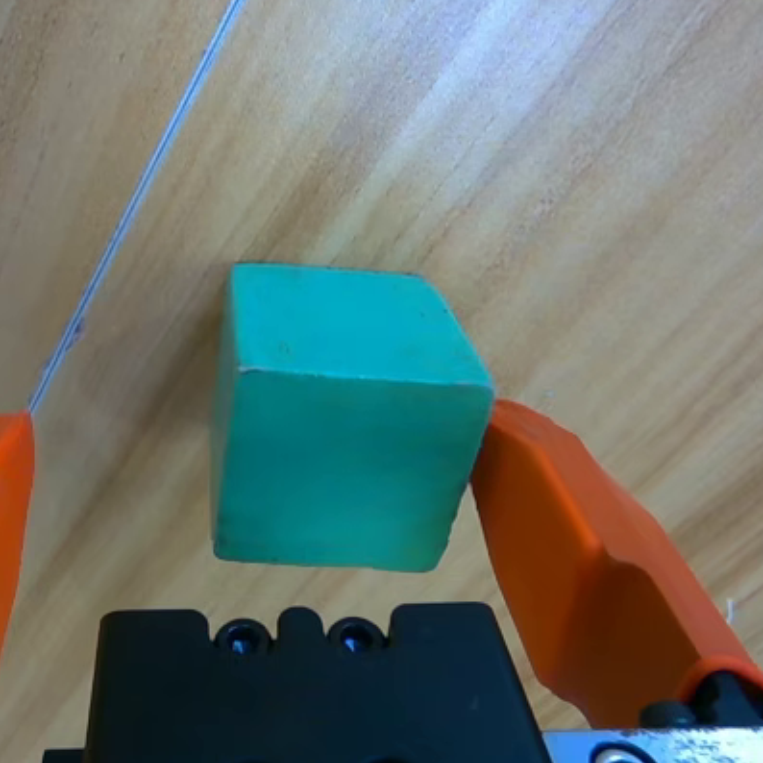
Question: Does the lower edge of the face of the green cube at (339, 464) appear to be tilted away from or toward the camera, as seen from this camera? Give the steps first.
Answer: Normal (right, down, forward): (0.20, 0.52, -0.83)
Result: Away from the camera

